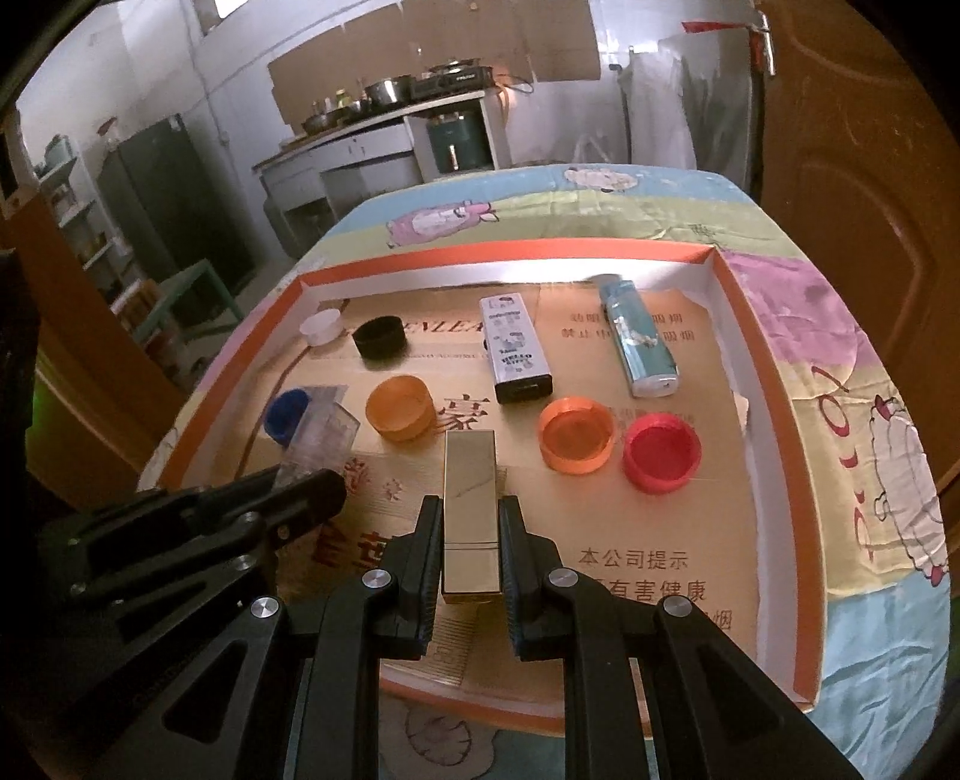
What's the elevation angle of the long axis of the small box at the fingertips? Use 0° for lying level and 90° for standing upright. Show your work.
Ends: upper (469, 430); lower (472, 603)
Axis, lower to upper (right, down, forward): (-0.03, -0.70, 0.72)
Up: (-0.19, -0.63, -0.75)
Result: 5 deg
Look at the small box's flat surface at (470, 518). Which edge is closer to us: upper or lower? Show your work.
Normal (right, down, forward): (0.00, -0.71, -0.70)
Result: lower
